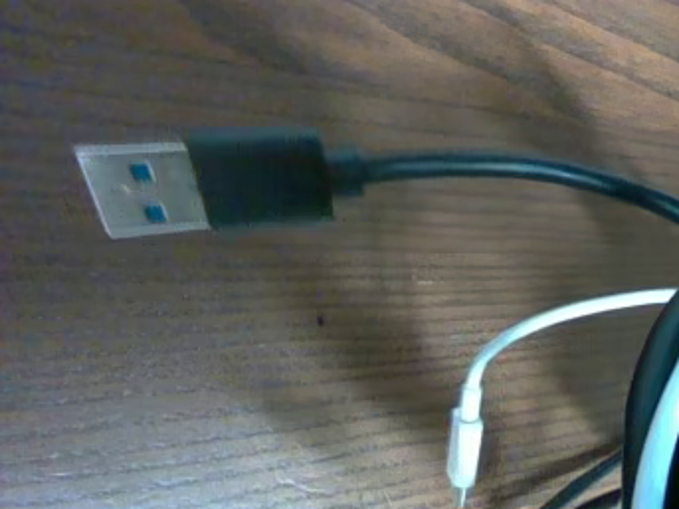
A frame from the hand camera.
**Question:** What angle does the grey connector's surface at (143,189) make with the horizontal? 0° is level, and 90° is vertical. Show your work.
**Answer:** Normal (right, down, forward): (0.24, -0.06, -0.97)
Up: (0.29, -0.11, -0.95)
Result: 4°.

